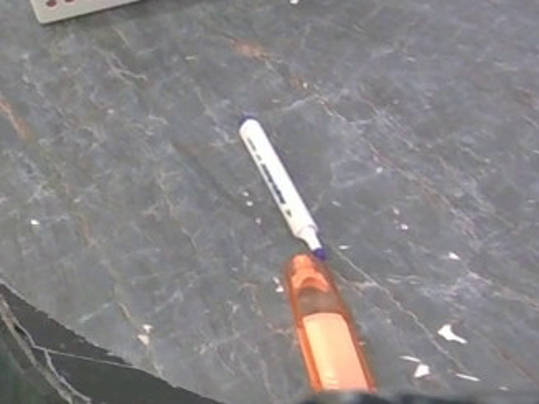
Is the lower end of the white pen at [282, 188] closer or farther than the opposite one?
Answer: closer
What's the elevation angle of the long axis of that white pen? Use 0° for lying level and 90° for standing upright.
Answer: 0 degrees
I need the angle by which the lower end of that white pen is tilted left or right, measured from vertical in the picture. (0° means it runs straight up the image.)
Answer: 28 degrees right
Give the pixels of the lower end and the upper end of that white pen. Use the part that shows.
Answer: [321, 260] and [245, 119]
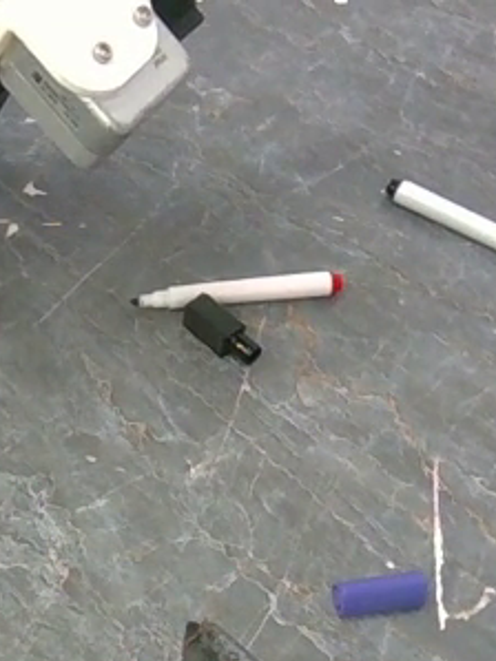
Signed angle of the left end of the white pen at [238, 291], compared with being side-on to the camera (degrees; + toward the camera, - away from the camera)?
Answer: 11
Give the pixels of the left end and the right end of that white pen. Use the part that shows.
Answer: [135, 299] and [344, 283]
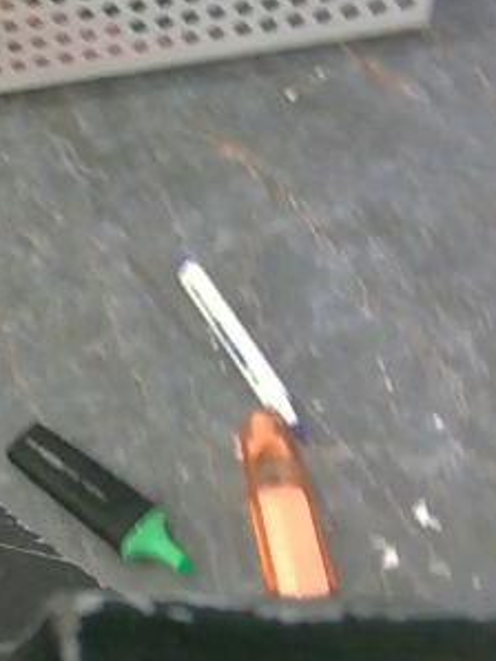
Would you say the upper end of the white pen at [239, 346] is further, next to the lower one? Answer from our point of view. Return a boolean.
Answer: true
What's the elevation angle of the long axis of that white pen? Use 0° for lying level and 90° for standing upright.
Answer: 0 degrees
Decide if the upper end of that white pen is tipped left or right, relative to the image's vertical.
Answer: left
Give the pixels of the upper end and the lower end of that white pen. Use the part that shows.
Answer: [180, 260] and [301, 436]
